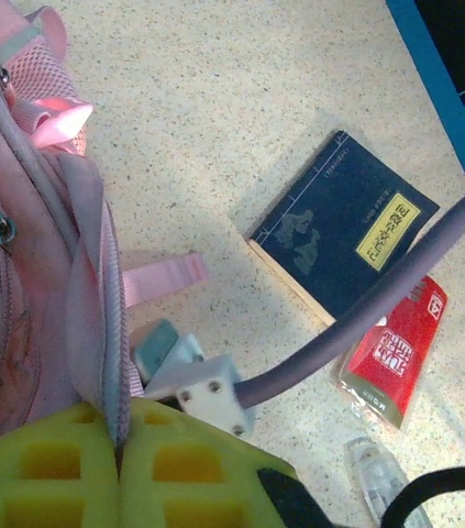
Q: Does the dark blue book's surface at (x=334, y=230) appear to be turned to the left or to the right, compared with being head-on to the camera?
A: Right.
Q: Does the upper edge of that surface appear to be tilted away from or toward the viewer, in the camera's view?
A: Away.
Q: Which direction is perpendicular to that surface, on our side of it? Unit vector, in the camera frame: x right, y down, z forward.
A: (0.47, -0.27, -0.84)
